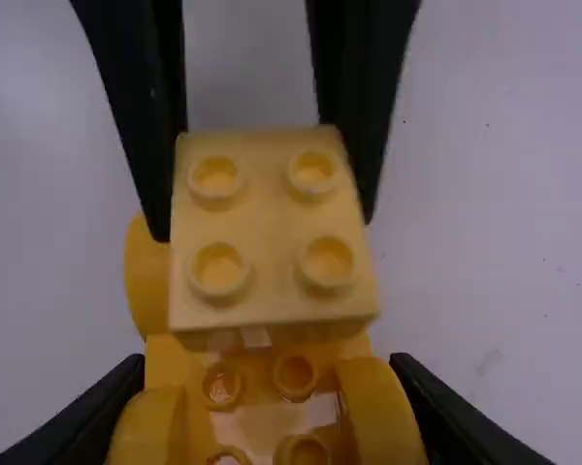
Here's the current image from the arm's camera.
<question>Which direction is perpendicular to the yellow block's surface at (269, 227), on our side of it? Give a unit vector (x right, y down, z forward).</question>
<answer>x=0.04, y=-0.40, z=-0.92</answer>
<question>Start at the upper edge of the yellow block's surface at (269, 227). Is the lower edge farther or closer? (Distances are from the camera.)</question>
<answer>Closer</answer>
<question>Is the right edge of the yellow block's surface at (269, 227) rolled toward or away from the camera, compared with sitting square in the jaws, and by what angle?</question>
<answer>0°</answer>
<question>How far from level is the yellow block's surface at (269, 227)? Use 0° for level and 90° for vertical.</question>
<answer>8°</answer>
